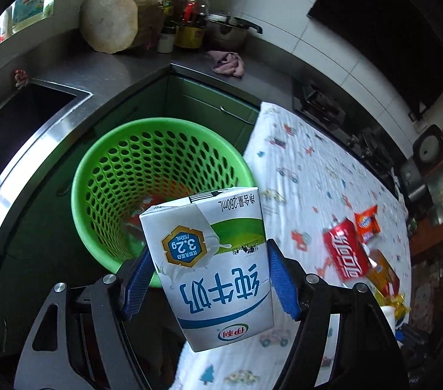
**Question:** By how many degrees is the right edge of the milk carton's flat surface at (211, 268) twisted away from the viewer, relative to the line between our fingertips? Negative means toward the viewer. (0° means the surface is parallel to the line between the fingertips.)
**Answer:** 8

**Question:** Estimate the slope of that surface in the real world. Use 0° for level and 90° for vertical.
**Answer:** 30 degrees

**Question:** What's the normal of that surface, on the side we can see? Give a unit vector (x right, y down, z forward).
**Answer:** (0.21, 0.00, -0.98)

